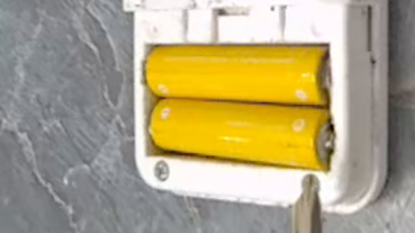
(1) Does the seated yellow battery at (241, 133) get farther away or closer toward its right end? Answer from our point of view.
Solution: Closer.
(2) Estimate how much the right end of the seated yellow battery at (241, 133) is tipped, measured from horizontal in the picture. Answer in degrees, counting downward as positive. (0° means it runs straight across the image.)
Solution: 7
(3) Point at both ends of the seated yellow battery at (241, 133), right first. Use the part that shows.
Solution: (333, 144) and (148, 122)
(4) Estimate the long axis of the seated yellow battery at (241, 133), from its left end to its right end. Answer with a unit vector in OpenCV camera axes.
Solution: [0.77, 0.08, -0.64]
